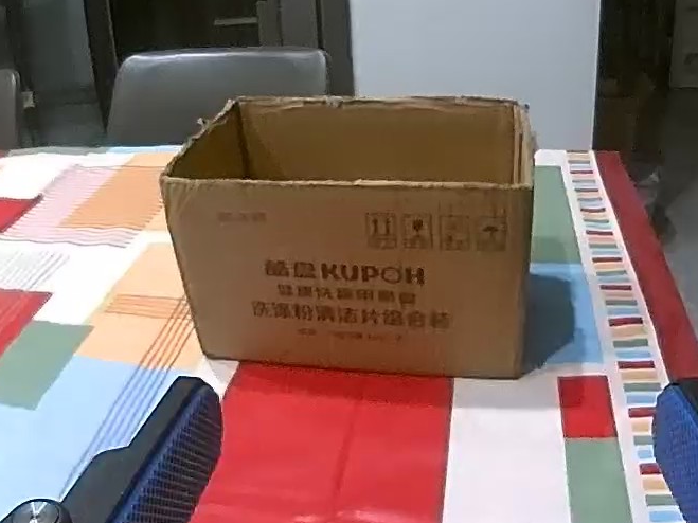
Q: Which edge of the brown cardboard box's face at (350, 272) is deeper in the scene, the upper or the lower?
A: lower
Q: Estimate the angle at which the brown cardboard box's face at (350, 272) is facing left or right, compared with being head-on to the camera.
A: 15 degrees left
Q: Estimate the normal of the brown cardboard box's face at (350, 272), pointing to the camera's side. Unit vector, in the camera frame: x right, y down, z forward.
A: (-0.21, 0.57, -0.80)
